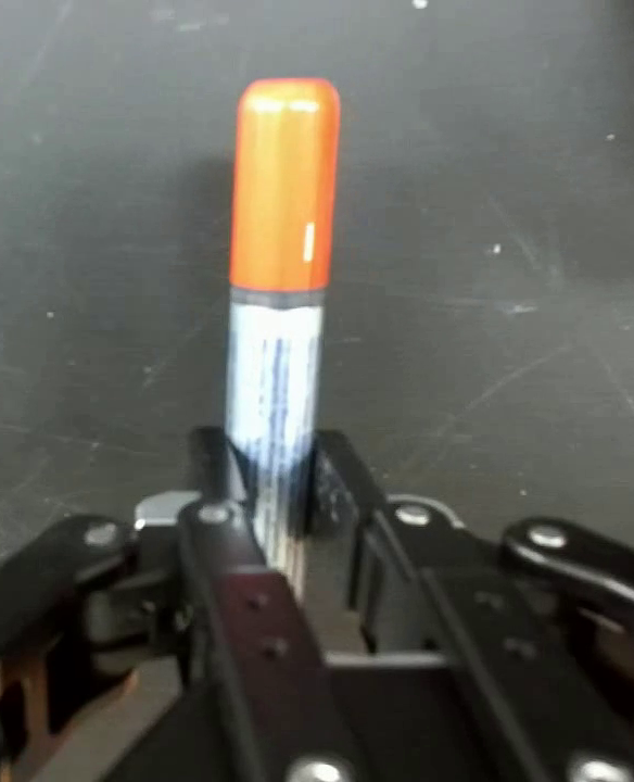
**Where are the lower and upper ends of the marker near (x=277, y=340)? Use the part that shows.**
(x=267, y=589) and (x=287, y=79)

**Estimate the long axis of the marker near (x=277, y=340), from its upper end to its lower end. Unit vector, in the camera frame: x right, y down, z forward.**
[-0.05, 0.96, 0.28]

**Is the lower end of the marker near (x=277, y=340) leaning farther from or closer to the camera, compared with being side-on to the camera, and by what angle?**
14 degrees farther

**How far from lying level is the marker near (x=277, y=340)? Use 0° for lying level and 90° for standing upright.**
6 degrees

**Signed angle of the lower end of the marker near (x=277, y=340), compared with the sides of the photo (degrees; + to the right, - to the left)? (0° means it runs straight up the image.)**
-2

